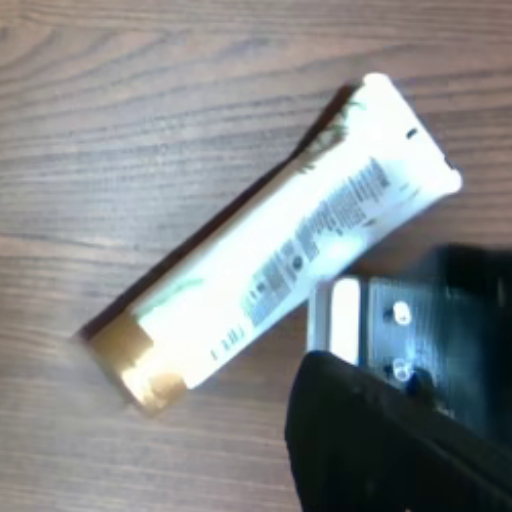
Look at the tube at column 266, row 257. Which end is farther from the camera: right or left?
Right.
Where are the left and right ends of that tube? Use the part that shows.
column 116, row 383 and column 436, row 113
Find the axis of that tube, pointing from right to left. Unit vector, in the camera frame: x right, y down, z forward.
[-0.71, 0.66, -0.22]
